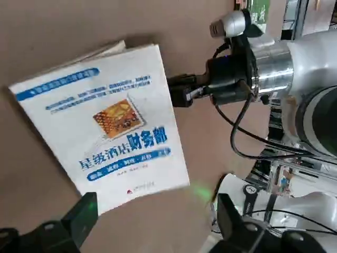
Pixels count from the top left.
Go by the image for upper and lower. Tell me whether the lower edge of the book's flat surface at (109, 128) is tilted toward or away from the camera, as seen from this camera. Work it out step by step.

Normal (right, down, forward): (0.31, 0.42, -0.86)
Result: Away.

